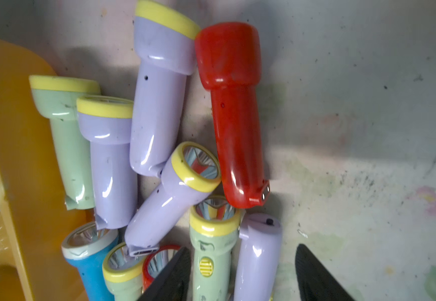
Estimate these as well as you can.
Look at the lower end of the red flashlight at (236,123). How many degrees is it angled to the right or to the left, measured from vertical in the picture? 7 degrees to the right
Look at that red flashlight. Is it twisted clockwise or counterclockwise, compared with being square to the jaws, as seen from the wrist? counterclockwise
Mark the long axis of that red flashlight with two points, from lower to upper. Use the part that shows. (247,208) and (224,22)
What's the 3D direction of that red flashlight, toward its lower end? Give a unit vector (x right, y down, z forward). [0.16, 0.97, 0.21]
